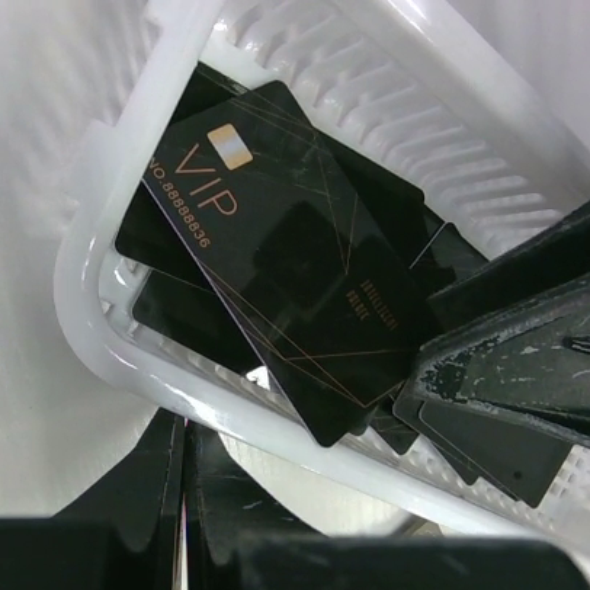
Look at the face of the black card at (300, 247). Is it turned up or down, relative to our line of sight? Up
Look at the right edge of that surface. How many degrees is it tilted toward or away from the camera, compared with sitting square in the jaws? Away from the camera by 19°
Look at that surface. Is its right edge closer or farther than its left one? Farther
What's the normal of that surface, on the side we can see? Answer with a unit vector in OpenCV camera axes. [0.49, -0.20, -0.85]
